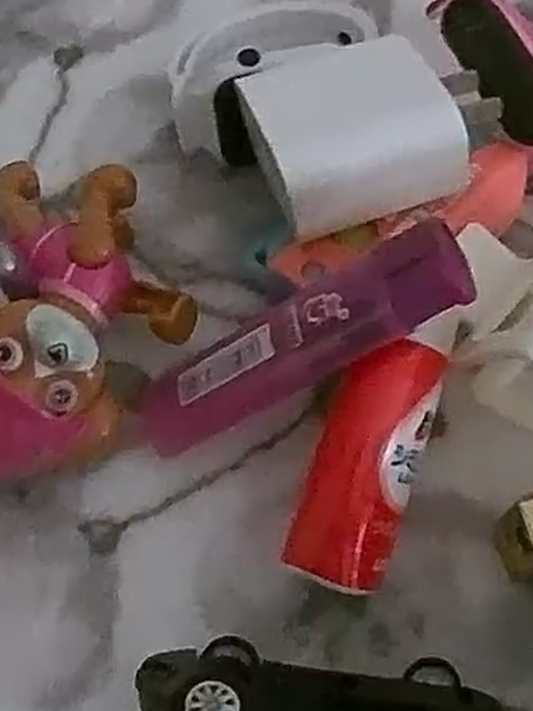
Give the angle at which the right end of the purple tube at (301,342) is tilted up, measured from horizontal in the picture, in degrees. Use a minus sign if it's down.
31
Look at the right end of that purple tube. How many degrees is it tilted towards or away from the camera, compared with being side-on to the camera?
27° towards
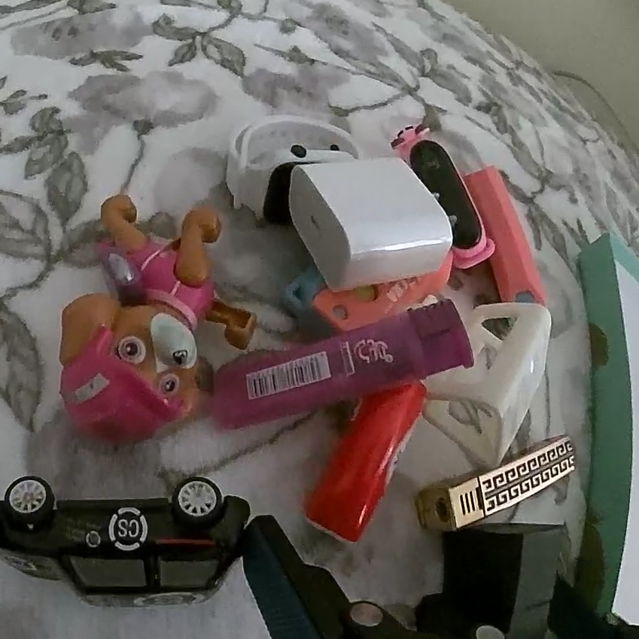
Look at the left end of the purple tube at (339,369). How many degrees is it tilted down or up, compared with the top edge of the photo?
16° down
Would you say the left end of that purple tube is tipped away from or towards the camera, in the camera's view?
away
